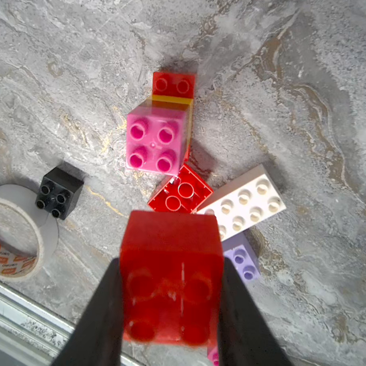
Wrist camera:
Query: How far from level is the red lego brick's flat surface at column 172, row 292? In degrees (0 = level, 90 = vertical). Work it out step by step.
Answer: Normal (right, down, forward): (-0.02, 0.27, -0.96)
Up: (-0.13, 0.45, -0.89)
Result: 13°
